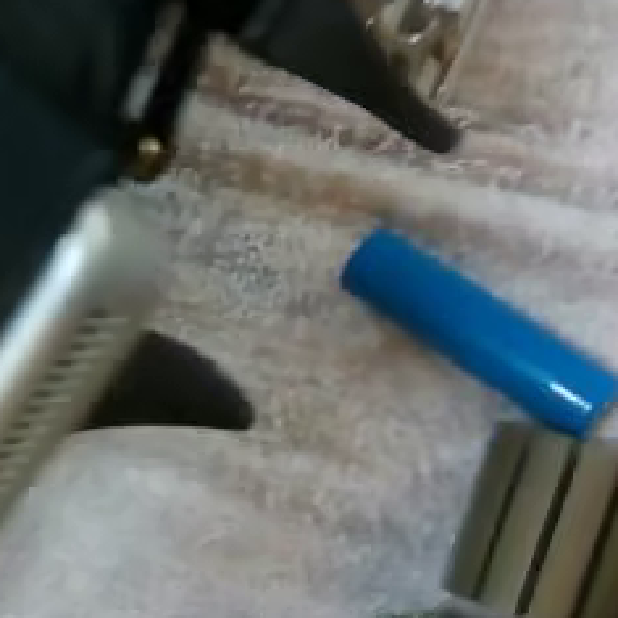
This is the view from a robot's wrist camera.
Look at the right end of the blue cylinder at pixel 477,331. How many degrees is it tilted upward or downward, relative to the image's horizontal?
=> 36° down
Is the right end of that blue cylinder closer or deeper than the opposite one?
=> Closer
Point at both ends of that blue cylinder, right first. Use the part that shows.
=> 601,420 and 360,246
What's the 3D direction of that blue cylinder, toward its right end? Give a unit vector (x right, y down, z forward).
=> [0.73, 0.59, -0.34]
